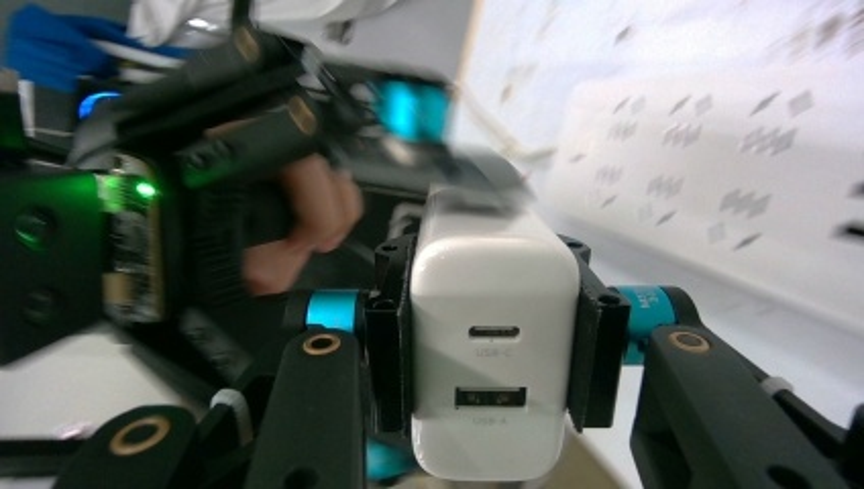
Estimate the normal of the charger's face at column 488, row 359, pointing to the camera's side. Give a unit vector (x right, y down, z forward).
[0.00, 0.25, -0.97]

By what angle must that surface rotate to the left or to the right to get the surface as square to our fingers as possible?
0 deg.

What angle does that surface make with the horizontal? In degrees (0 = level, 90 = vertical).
73 deg.

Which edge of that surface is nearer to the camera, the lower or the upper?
Upper.

